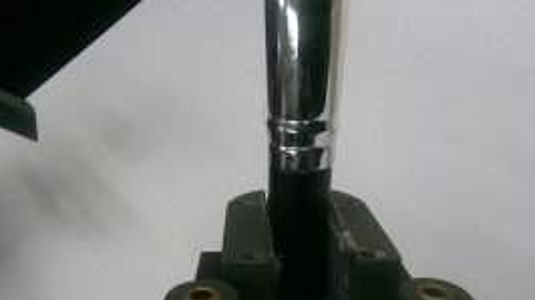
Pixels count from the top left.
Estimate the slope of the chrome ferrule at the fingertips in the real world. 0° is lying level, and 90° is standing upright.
57°.
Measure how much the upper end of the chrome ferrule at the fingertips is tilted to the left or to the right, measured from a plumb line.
Right by 26°.
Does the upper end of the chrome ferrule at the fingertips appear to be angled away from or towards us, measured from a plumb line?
Away.
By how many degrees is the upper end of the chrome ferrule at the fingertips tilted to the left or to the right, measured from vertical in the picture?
Right by 3°.
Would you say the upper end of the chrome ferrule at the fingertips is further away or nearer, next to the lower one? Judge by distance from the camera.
Nearer.
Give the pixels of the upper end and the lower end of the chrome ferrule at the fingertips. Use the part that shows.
(308, 0) and (298, 172)
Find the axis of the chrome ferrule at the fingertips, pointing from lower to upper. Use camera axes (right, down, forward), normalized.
x=0.02, y=-0.94, z=-0.33
